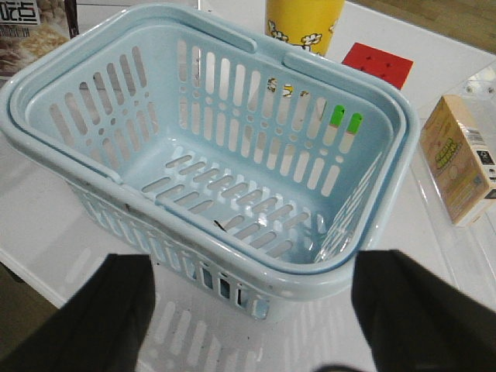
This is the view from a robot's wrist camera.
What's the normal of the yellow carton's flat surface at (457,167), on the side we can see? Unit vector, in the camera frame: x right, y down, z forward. x=-1.00, y=-0.03, z=-0.09
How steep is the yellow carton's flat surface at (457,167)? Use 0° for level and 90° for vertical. 89°.
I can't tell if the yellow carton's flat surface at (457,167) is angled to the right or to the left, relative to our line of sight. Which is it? Left.
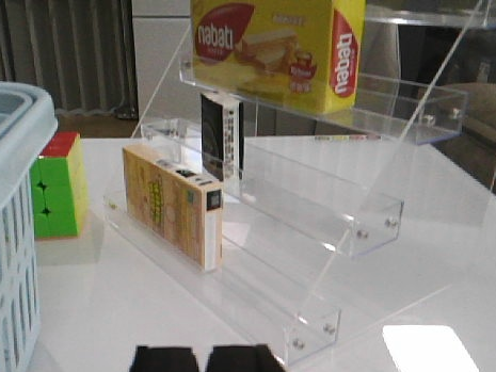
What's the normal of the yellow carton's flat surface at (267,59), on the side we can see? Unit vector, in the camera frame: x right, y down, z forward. x=-0.77, y=0.25, z=-0.59
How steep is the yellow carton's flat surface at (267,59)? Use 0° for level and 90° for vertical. 88°.
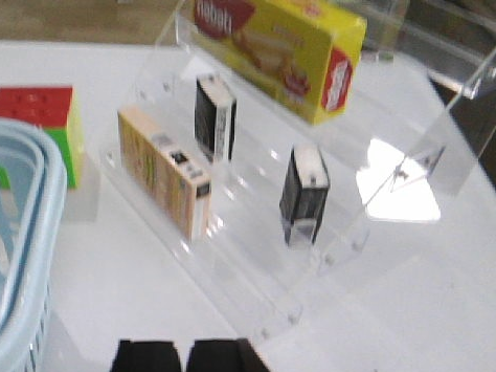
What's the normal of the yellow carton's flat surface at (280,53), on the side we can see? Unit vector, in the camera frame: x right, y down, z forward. x=-0.77, y=0.38, z=-0.51
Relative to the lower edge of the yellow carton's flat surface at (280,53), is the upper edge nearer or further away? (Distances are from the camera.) Nearer.
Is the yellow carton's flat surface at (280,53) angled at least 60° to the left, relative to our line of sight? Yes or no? No.
